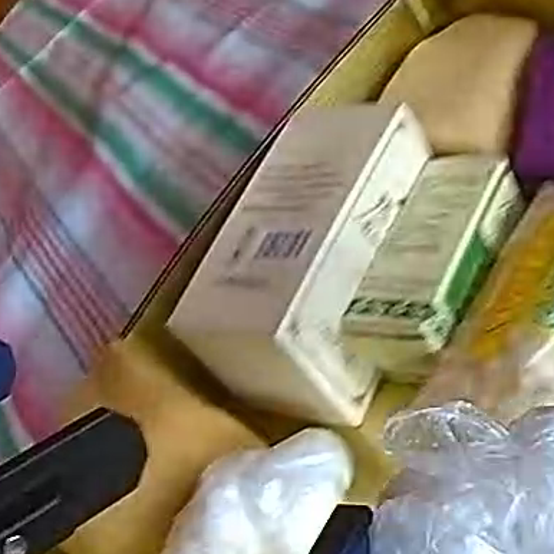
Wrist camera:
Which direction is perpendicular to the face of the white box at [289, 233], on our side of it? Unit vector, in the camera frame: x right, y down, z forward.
(-0.52, -0.61, -0.60)
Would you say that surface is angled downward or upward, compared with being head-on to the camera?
up
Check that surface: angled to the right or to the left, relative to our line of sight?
left
